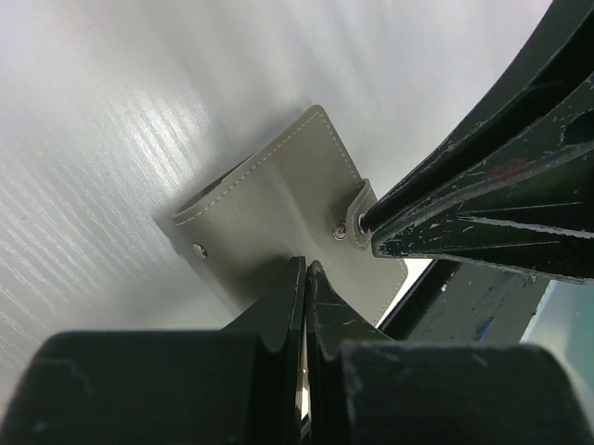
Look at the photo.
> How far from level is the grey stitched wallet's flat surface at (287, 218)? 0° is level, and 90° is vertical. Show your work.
Normal (right, down, forward): x=0.59, y=0.06, z=-0.80
Up: x=0.59, y=0.04, z=-0.81
Result: 2 degrees.
